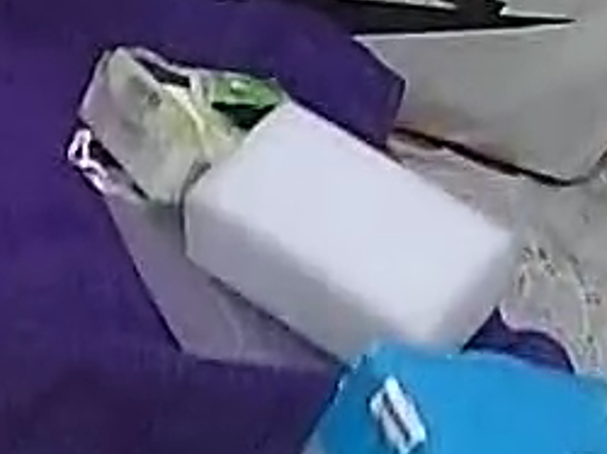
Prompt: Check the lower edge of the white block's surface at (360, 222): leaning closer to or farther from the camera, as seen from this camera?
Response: closer

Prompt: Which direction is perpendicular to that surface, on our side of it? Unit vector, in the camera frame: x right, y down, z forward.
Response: (0.03, -0.62, -0.78)

